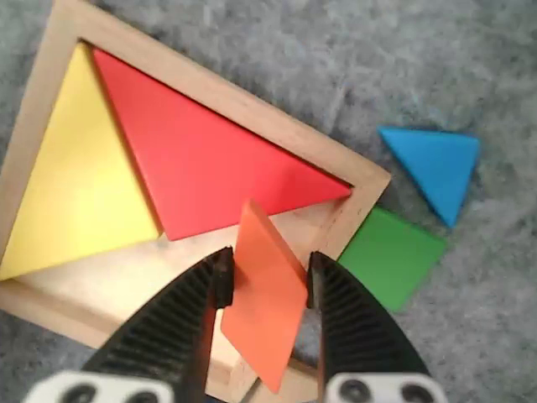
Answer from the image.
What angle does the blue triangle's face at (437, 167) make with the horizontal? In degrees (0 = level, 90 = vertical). 3°
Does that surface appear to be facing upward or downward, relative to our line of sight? down
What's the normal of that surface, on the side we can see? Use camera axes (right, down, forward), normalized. [-0.05, 0.38, -0.92]
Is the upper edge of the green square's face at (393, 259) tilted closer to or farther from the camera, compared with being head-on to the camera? closer
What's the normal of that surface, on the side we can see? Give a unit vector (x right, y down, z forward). [-0.03, 0.37, -0.93]
